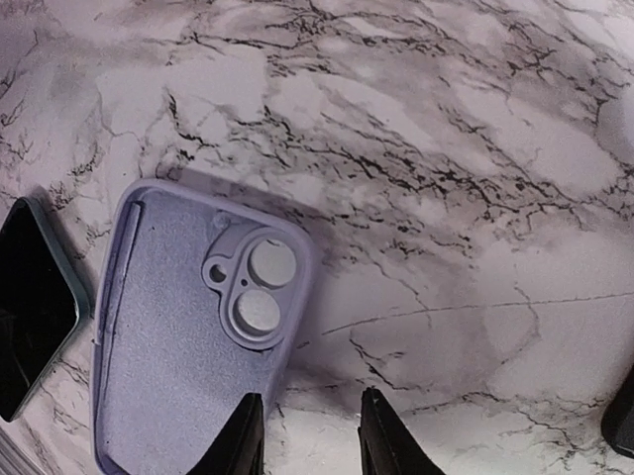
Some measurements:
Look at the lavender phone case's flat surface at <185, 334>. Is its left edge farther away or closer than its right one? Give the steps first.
Normal (right, down, forward): [-0.11, 0.06, -0.99]
Result: Farther away
